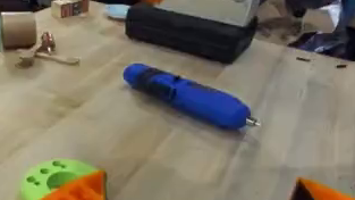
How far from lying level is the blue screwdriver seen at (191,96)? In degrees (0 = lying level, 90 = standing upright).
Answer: 2°
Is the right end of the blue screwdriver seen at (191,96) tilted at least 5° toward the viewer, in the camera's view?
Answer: yep
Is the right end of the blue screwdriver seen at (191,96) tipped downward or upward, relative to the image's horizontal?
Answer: downward
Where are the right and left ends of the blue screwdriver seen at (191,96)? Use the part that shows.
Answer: (260,124) and (124,71)
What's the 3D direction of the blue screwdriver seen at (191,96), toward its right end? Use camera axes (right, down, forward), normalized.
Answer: x=0.81, y=0.34, z=-0.47
